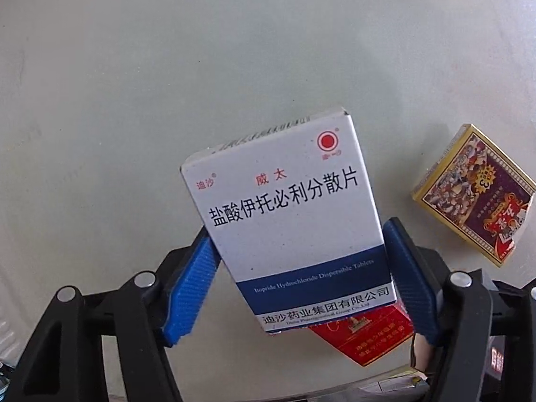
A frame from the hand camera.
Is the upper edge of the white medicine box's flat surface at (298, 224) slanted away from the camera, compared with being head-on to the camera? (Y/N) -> N
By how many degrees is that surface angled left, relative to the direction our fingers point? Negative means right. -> 1
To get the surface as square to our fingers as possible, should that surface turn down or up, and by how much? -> turn it down by 3 degrees
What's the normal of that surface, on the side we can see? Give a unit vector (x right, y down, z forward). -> [-0.12, 0.39, -0.91]
